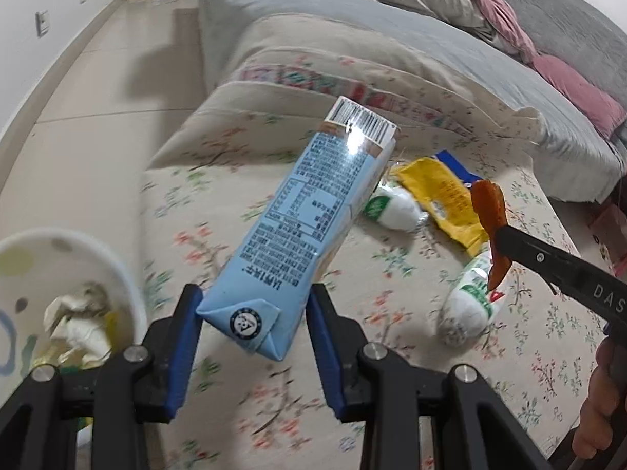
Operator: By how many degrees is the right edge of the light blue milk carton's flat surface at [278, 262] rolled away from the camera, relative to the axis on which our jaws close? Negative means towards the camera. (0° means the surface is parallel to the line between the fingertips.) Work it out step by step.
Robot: Normal (right, down, forward): x=0.08, y=-0.37, z=-0.93
Line between the fingertips: x=0.98, y=0.00, z=0.20
Result: -6
